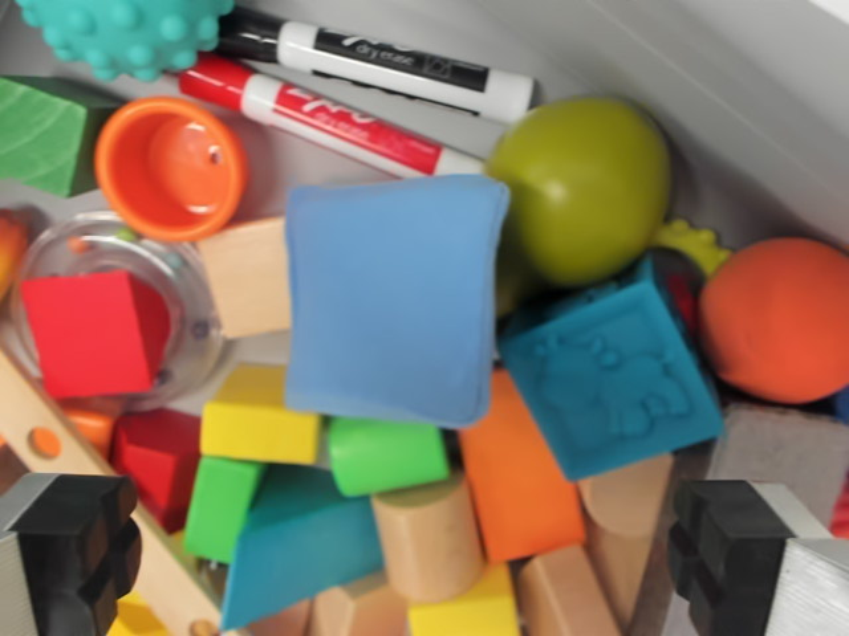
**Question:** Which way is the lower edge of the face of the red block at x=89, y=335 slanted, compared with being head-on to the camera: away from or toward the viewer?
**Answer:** Away.

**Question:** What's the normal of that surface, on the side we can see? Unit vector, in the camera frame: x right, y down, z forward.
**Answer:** (-0.01, 0.23, -0.97)

